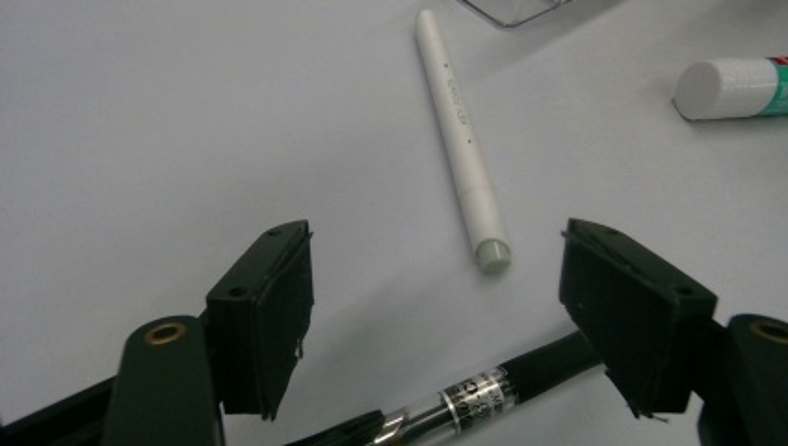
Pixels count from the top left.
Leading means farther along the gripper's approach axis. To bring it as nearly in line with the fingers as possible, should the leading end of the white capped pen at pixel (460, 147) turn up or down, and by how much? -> turn it down by 41 degrees
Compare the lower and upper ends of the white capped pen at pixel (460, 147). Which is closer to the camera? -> lower
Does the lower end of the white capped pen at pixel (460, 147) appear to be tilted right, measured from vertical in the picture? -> yes
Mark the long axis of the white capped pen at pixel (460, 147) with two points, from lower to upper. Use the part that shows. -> (497, 274) and (420, 11)
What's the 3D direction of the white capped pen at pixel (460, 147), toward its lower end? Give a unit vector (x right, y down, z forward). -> [0.13, 0.84, -0.52]
